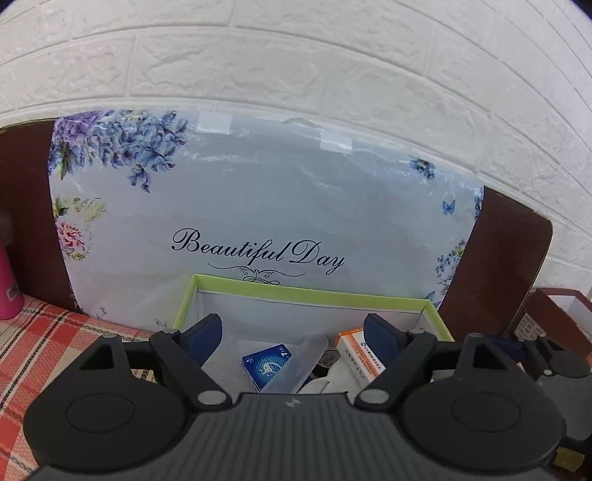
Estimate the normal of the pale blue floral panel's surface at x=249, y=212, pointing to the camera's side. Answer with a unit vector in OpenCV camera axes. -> (0.09, 0.42, -0.90)
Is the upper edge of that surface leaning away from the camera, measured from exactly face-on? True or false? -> False.
